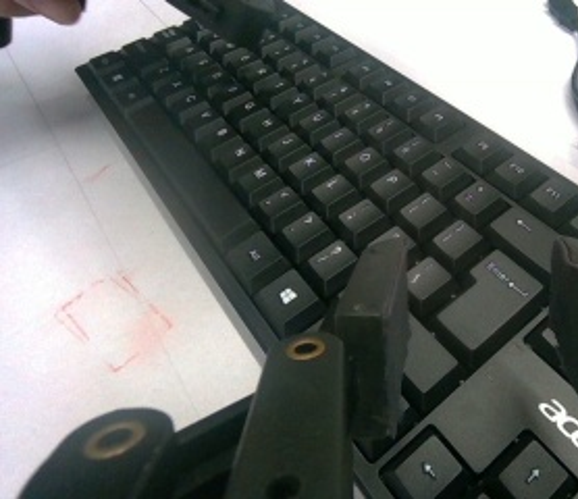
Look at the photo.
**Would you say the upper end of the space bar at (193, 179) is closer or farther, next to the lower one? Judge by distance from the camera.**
farther

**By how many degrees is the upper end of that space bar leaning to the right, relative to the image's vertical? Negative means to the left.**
-36

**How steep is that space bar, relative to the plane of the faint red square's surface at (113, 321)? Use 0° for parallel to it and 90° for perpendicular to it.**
1 deg

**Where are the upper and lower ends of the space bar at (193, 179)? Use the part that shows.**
(140, 107) and (239, 243)

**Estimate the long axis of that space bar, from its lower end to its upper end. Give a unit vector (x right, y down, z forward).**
(-0.46, -0.58, 0.67)

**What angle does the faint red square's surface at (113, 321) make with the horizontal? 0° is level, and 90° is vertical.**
0 deg

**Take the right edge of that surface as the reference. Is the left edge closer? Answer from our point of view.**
no

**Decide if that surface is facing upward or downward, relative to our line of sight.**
up

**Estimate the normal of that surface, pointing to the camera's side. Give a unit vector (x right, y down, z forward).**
(-0.28, -0.61, -0.74)

